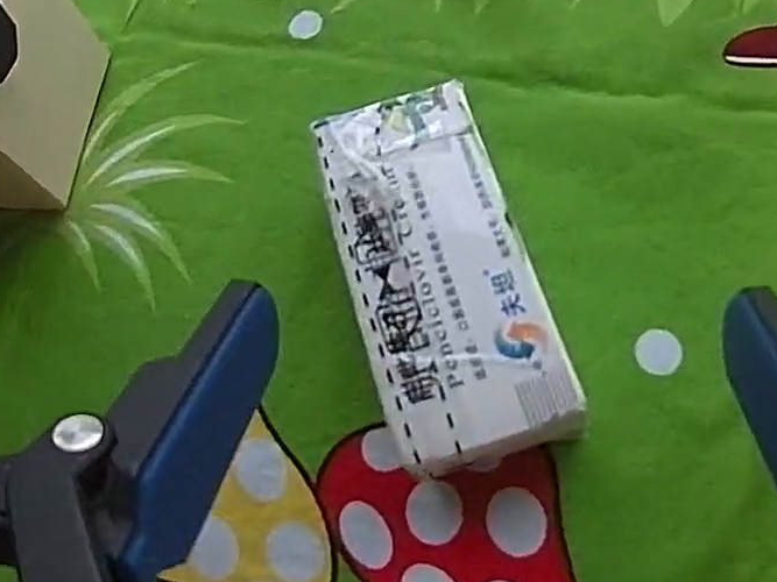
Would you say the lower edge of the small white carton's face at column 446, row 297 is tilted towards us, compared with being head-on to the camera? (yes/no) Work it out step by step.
Normal (right, down, forward): (-0.21, -0.31, -0.93)
Result: yes
